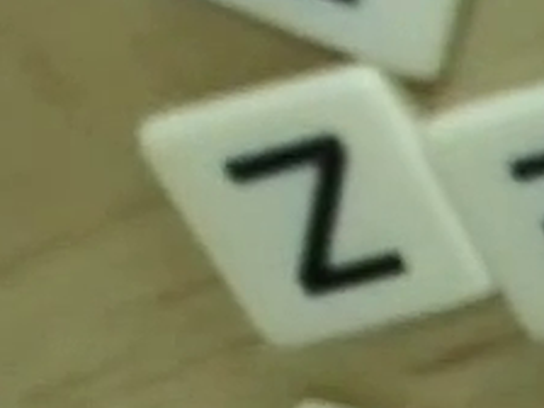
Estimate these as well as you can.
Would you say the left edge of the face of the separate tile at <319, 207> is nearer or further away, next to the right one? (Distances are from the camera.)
Further away.
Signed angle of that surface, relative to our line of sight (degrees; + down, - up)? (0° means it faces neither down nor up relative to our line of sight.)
25
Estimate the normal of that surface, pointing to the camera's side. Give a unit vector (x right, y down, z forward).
[-0.33, 0.40, -0.85]
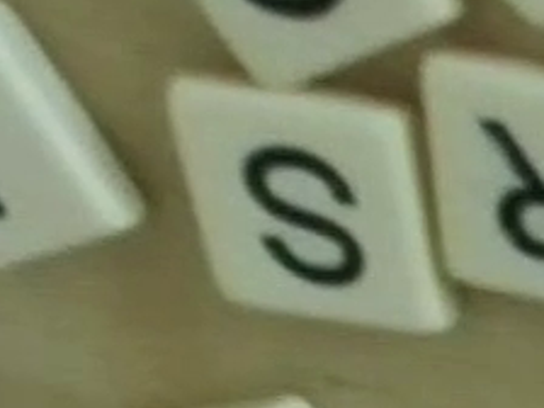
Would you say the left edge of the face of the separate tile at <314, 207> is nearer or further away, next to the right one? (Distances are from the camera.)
Further away.
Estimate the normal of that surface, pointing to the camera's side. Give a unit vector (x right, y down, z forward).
[-0.53, 0.35, -0.77]
